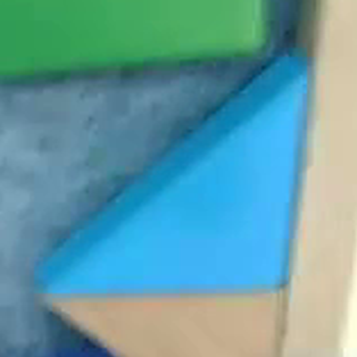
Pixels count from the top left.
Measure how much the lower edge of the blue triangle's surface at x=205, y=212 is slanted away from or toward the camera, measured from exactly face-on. 32 degrees away
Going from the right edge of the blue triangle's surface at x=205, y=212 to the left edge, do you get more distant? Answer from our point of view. no
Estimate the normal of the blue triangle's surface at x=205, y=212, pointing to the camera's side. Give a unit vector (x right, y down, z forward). (0.15, 0.50, -0.85)
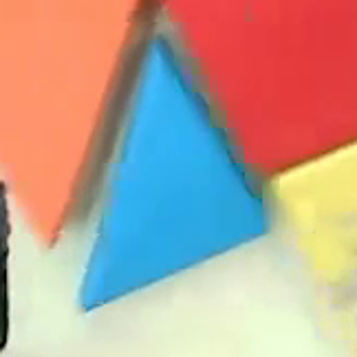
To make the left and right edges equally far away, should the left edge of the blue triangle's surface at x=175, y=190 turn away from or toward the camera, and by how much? 0 degrees
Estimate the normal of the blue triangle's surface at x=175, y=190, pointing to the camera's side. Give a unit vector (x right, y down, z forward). (0.00, 0.49, -0.87)
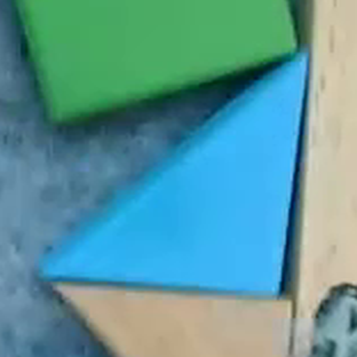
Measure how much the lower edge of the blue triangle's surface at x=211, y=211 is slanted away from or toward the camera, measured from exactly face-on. 13 degrees away
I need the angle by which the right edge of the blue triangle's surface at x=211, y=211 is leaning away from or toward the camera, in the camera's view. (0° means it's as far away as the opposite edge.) 8 degrees away
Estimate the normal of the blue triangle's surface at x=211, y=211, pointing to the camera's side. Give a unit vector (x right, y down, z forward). (0.11, 0.19, -0.97)
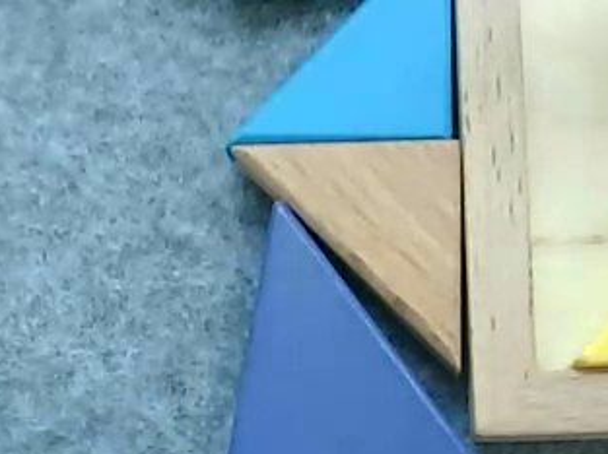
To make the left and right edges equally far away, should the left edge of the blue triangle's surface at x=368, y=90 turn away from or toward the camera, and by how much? turn it 3 degrees toward the camera
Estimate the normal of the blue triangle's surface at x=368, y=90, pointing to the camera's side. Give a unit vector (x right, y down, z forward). (-0.11, -0.34, -0.93)
